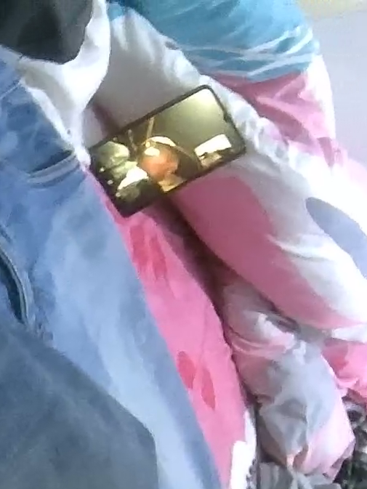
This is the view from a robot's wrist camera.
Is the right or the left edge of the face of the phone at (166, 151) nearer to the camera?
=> Left.
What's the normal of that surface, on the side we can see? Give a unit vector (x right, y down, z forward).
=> x=0.23, y=0.17, z=-0.96
